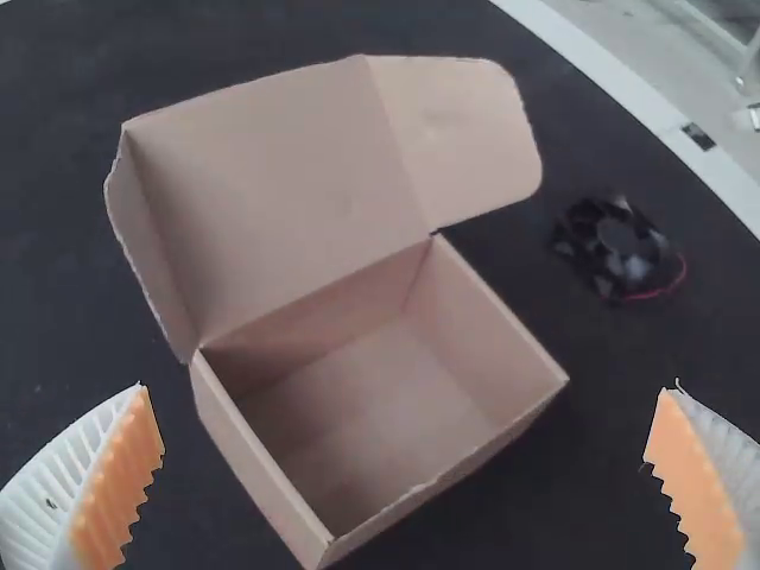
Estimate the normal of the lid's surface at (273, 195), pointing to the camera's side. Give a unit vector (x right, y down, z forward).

(0.56, 0.01, -0.83)

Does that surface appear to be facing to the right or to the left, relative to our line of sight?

To the right.

